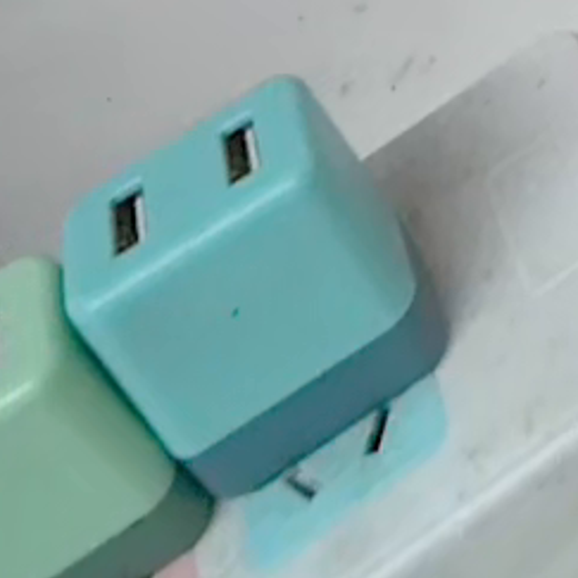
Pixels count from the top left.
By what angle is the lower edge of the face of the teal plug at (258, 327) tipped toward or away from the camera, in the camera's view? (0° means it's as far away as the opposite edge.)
43 deg away.
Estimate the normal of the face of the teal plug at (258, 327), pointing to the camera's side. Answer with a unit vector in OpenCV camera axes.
(0.17, 0.66, -0.73)
